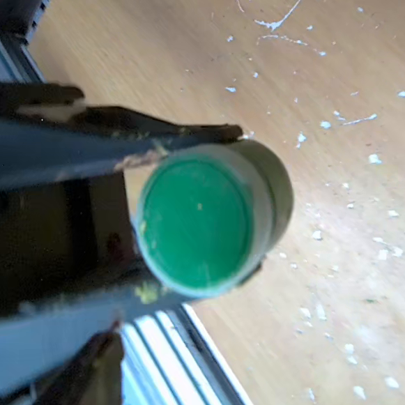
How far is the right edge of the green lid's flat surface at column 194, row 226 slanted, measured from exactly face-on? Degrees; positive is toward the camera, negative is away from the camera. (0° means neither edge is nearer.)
18

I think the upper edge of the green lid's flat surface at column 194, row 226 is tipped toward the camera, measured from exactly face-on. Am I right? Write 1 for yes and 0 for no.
1

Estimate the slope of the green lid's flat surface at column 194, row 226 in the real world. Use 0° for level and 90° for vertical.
24 degrees

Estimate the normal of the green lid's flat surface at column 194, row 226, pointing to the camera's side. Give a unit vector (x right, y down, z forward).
[-0.30, 0.15, -0.94]

